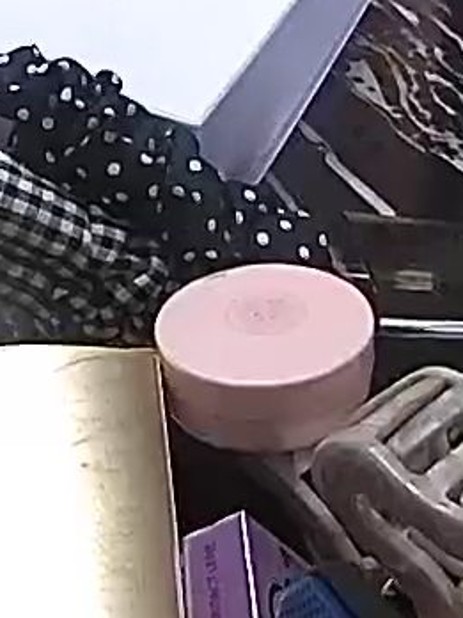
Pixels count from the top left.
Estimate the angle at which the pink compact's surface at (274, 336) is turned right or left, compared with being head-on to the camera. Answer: left by 2°
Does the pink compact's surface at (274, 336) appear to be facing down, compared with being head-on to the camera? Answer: no
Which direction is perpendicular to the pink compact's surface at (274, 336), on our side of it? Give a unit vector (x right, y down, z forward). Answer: x=-0.05, y=-0.81, z=-0.58
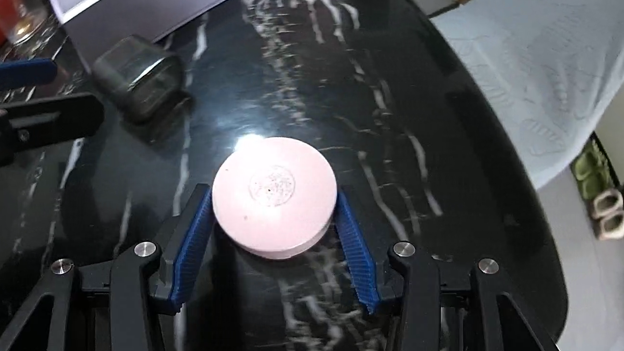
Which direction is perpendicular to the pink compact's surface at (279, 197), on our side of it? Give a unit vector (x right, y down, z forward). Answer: x=-0.02, y=-0.44, z=-0.90
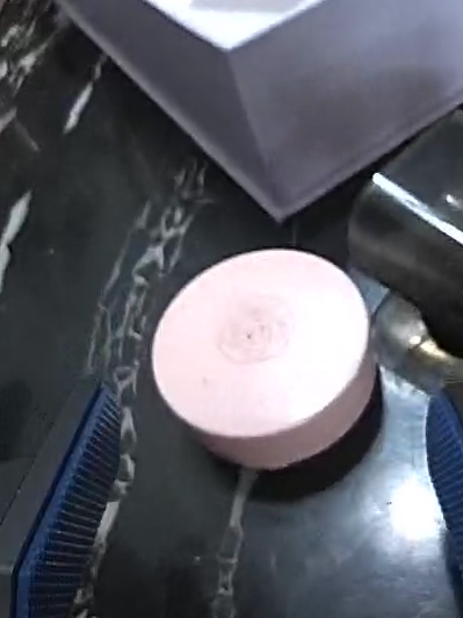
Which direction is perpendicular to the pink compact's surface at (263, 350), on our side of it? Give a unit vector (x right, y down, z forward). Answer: x=-0.28, y=-0.57, z=-0.78
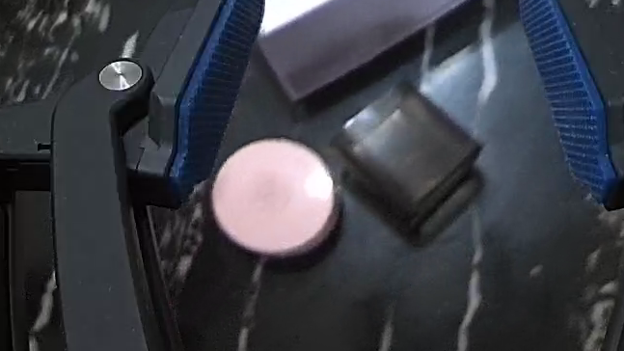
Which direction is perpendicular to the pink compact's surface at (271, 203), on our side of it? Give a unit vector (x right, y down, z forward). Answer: x=-0.21, y=-0.26, z=-0.94
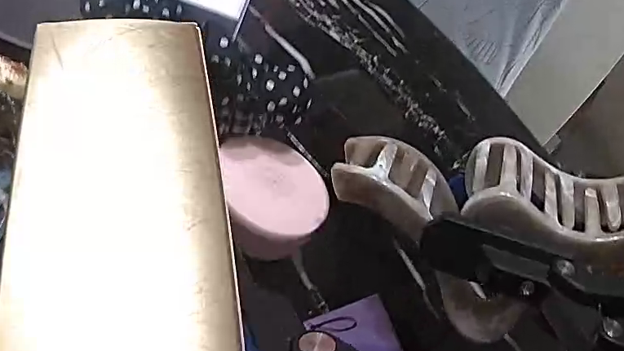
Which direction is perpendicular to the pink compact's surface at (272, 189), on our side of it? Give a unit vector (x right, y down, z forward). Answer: x=0.44, y=-0.55, z=-0.71
